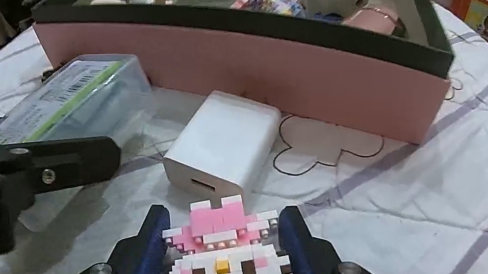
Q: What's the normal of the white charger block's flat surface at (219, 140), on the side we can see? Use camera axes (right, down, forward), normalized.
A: (0.01, -0.64, -0.77)
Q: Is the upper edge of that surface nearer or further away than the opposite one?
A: Further away
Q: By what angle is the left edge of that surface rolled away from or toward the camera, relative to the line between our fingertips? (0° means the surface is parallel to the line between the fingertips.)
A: 3 deg away from the camera
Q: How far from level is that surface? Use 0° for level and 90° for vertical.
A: 2 deg
